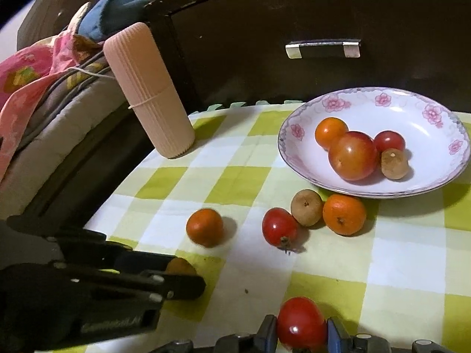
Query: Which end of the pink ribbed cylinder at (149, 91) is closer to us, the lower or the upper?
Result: The upper end
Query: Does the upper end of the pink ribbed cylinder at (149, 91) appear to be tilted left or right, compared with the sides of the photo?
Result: Left
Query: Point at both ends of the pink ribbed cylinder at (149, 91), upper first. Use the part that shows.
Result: (121, 30) and (181, 153)
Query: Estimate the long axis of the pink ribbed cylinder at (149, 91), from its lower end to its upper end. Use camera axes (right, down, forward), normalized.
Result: [-0.32, -0.74, -0.59]
